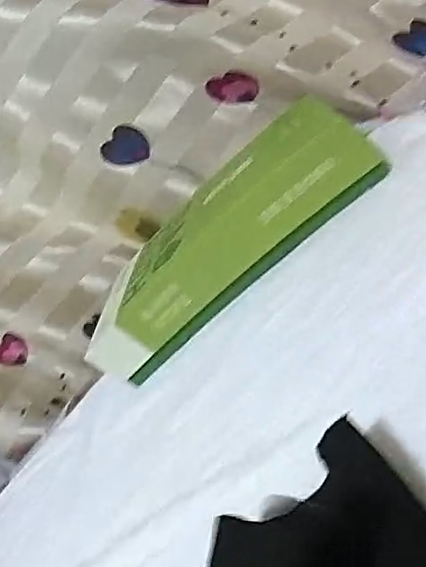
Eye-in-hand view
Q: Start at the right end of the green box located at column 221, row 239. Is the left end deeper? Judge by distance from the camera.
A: Yes.
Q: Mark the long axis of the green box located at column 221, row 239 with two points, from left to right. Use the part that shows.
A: column 100, row 370 and column 351, row 122
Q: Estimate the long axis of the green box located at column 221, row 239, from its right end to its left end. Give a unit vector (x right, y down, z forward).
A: [-0.67, 0.70, 0.25]
